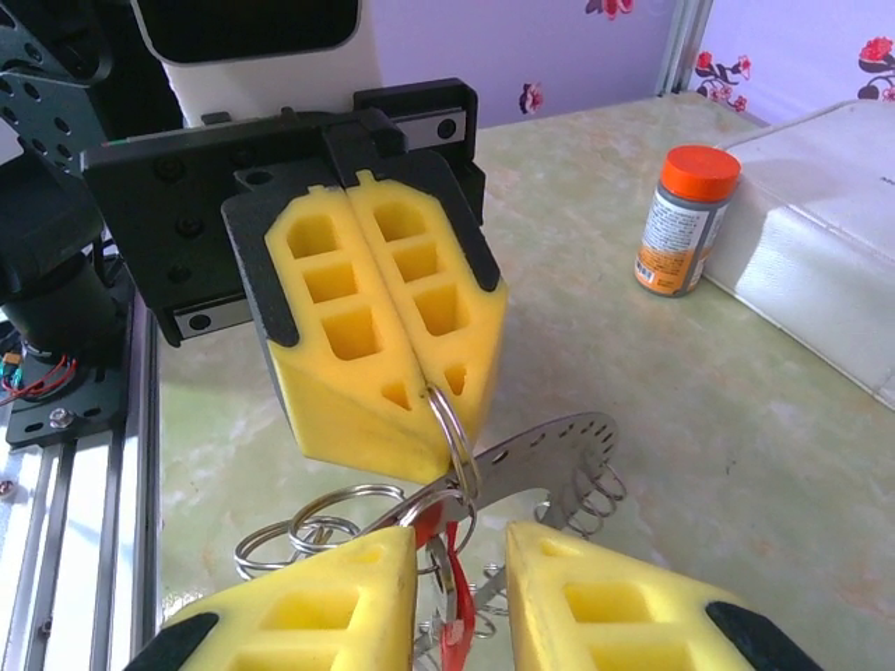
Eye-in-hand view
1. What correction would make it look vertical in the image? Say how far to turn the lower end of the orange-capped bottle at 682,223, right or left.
Turn it right by 17°
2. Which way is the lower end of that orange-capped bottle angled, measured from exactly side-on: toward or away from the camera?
Away
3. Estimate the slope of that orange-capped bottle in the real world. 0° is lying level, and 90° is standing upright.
88°
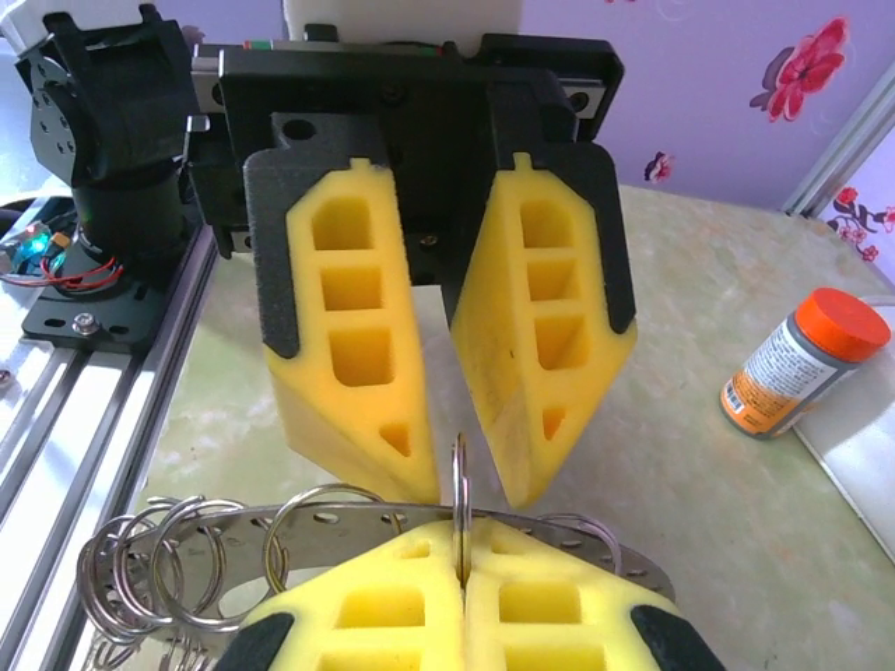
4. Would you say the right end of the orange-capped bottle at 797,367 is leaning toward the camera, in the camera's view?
Yes
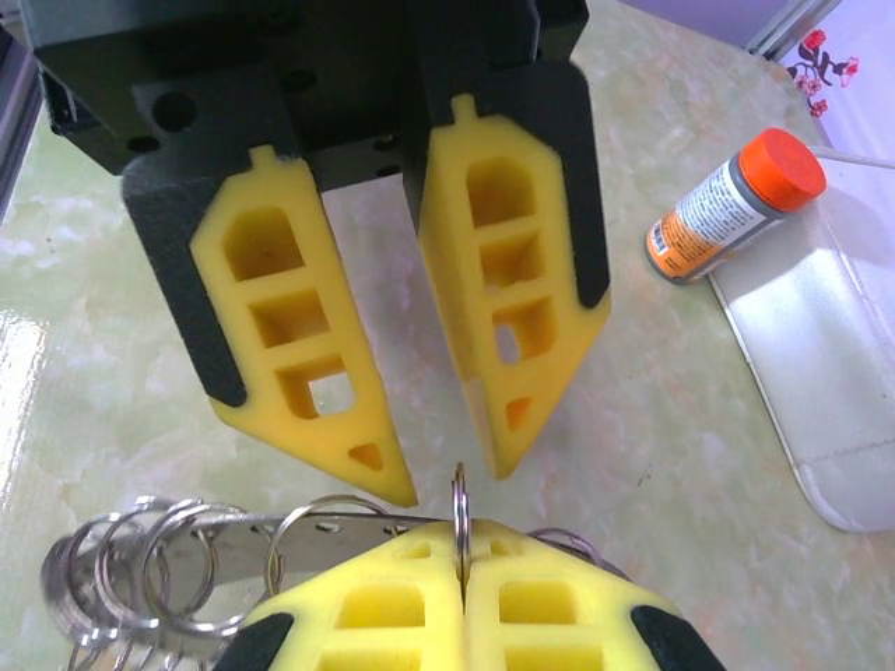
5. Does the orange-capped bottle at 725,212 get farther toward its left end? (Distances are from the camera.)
Yes
